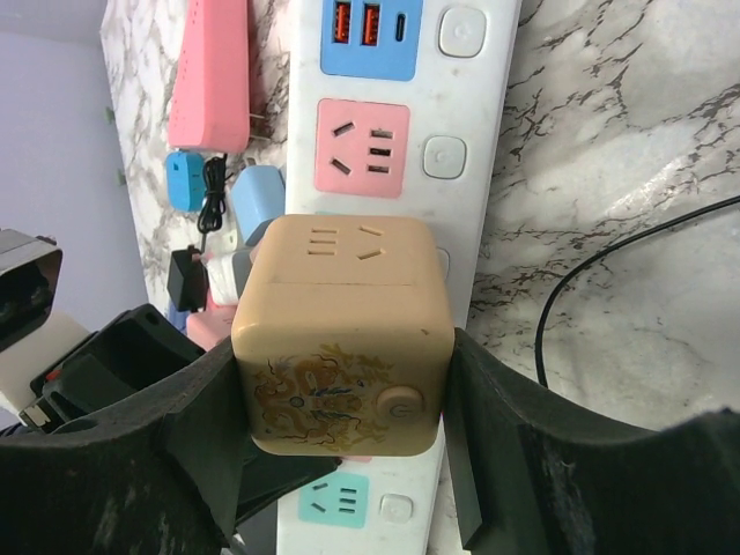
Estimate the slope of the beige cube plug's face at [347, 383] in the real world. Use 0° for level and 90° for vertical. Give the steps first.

Normal (right, down, forward): [-0.02, 0.48, -0.88]
Up: [-0.77, 0.14, -0.63]
Result: 51°

